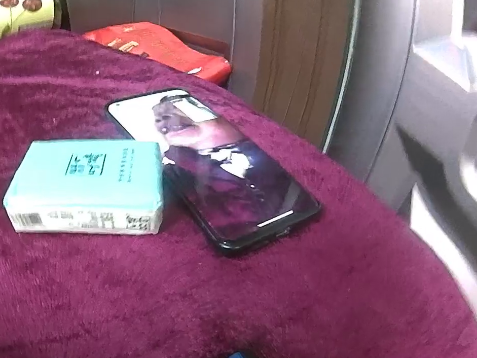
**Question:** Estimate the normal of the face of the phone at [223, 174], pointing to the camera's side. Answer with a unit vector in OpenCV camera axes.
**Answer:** x=0.17, y=-0.77, z=-0.62

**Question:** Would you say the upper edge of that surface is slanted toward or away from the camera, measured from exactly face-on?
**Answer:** Away

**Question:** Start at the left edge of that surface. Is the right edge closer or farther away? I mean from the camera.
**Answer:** Farther away

